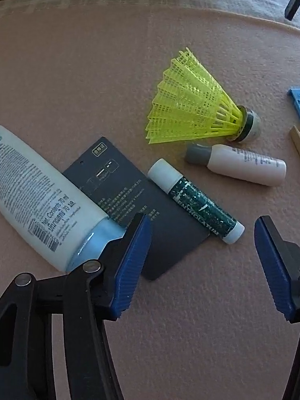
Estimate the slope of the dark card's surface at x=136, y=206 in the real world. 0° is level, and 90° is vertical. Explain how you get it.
Normal (right, down, forward): (-0.02, -0.19, -0.98)
Up: (0.02, -0.21, -0.98)
Result: 3°.

